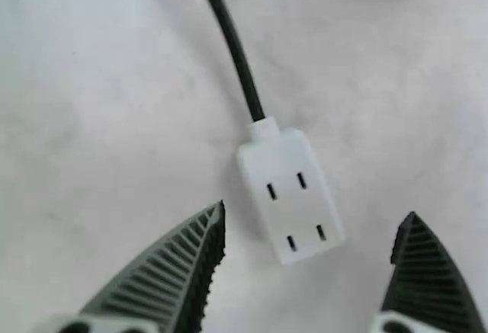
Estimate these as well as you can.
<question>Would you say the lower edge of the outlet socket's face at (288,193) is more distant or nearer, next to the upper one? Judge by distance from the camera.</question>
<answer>More distant</answer>
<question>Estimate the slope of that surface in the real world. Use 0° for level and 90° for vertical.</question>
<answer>2°</answer>
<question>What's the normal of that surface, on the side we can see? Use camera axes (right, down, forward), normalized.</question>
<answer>x=0.03, y=0.28, z=-0.96</answer>
